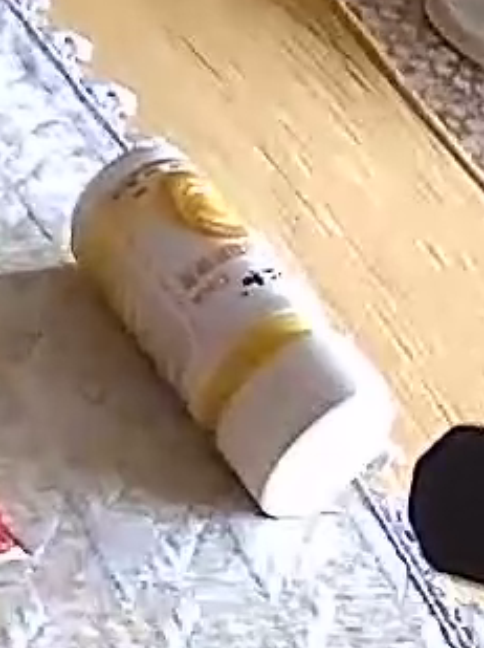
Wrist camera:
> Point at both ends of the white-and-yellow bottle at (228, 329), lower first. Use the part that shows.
(353, 488) and (96, 174)
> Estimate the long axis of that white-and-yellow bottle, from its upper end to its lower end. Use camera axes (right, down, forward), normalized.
(0.59, 0.67, -0.45)
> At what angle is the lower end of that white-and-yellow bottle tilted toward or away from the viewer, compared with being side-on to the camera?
28 deg toward.
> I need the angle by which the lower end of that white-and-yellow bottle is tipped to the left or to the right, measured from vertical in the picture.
39 deg right.
